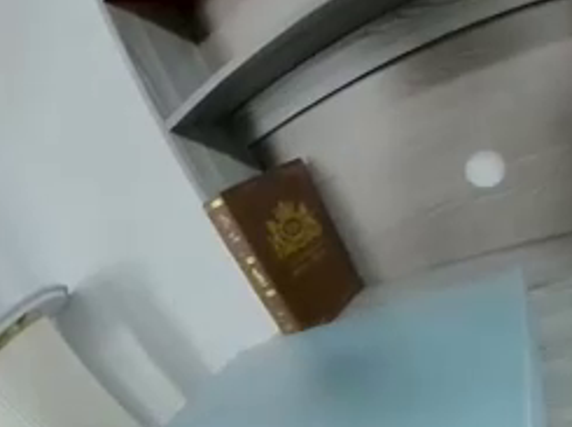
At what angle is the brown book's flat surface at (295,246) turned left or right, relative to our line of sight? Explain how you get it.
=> Normal (right, down, forward): [0.60, -0.29, -0.74]
Result: right by 39 deg
